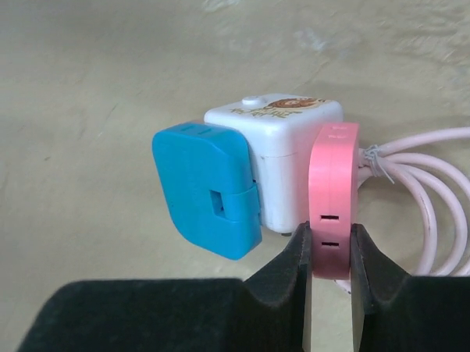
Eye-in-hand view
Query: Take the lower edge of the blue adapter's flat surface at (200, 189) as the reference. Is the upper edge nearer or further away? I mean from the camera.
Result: nearer
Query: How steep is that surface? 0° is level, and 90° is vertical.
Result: 31 degrees
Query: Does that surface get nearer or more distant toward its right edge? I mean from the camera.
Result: nearer
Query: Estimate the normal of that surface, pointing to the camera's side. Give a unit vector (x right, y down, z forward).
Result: [-0.65, 0.40, -0.64]
